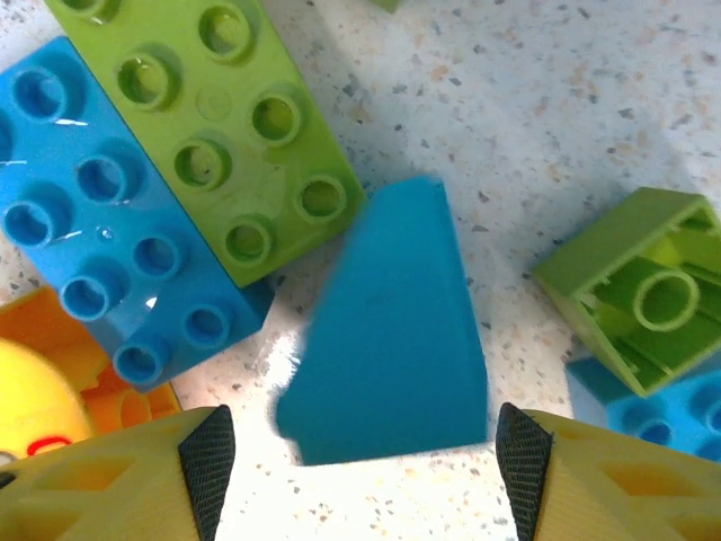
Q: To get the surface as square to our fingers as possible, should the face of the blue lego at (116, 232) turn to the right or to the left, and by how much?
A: turn it 5° left
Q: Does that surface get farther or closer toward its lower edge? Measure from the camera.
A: farther
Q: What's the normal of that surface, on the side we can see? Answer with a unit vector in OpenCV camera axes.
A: (0.07, 0.26, -0.96)
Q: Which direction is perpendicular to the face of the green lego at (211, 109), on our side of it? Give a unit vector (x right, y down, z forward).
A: (0.04, 0.30, -0.95)
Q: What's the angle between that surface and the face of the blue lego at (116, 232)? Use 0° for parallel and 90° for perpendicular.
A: 3°
